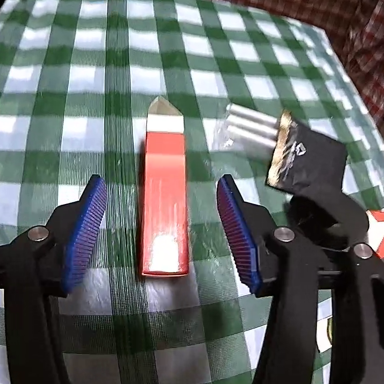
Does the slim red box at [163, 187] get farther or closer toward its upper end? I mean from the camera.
Farther.

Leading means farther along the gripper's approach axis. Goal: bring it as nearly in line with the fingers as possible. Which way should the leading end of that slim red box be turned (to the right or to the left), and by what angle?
0 deg.

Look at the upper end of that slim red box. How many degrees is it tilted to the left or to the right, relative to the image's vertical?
0 deg.

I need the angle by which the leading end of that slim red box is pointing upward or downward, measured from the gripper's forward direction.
37 deg upward.

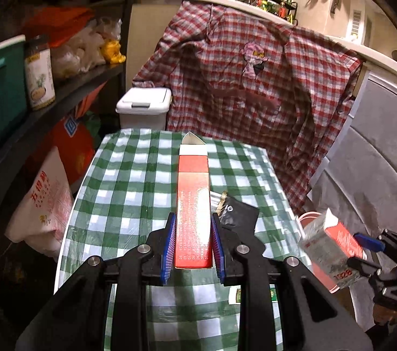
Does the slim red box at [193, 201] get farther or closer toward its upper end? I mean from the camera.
Farther.

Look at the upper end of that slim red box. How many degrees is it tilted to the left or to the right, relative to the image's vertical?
0 deg.

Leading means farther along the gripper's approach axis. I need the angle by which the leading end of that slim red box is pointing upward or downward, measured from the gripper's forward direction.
44 deg upward.

